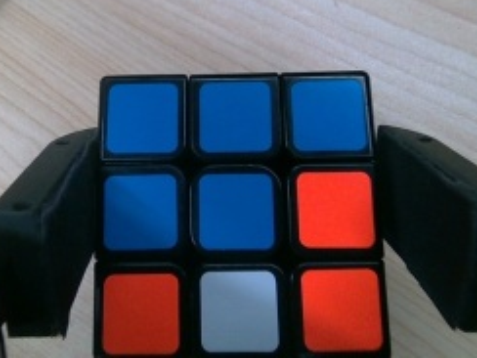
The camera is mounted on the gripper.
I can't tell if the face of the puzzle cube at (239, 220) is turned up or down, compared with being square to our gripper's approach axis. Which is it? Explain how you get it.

Normal (right, down, forward): [0.07, -0.07, -0.99]
Fingers: [-0.09, -0.42, 0.91]
Result: up

